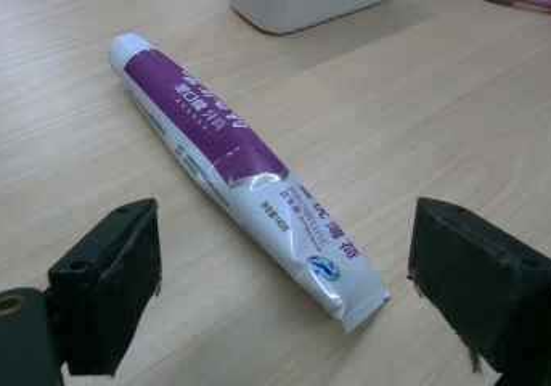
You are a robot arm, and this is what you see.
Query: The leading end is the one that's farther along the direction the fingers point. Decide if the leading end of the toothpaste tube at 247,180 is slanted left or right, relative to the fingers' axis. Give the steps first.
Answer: Ends: upper 115,40; lower 374,313
Axis, lower to upper (right, down, forward): [-0.64, -0.65, 0.40]
Fingers: [-0.05, -0.30, 0.95]
Result: Left.
